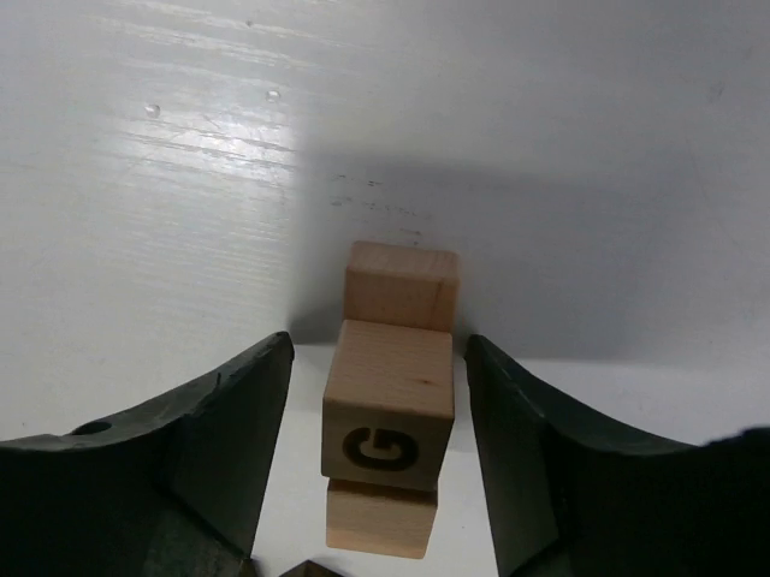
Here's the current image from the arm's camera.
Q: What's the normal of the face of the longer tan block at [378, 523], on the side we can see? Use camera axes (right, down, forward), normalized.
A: (-0.06, 0.47, -0.88)
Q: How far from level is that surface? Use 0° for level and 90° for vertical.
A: 7°
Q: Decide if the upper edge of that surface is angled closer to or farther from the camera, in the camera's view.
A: Closer
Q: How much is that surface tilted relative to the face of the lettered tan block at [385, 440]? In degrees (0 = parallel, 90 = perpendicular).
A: 4°
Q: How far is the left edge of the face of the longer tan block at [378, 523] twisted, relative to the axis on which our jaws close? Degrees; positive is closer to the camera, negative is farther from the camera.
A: -2
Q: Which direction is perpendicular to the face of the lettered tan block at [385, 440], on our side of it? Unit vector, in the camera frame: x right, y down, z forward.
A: (-0.09, 0.51, -0.85)
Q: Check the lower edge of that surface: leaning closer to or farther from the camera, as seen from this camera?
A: Farther
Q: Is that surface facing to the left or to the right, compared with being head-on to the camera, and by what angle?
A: 8° left
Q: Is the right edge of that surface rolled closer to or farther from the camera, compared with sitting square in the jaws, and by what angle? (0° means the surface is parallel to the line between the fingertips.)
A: 4° closer
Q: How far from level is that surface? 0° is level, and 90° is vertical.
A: 4°
